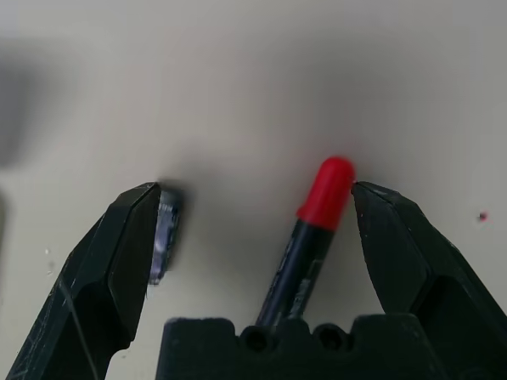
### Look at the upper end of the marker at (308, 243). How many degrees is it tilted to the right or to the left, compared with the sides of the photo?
to the right by 22 degrees

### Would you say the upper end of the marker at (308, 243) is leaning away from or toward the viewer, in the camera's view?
toward the viewer

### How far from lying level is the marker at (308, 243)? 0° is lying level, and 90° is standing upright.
1 degree

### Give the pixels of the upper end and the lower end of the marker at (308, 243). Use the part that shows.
(342, 158) and (272, 333)

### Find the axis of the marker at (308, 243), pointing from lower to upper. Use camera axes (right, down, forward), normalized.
x=0.36, y=-0.93, z=-0.07

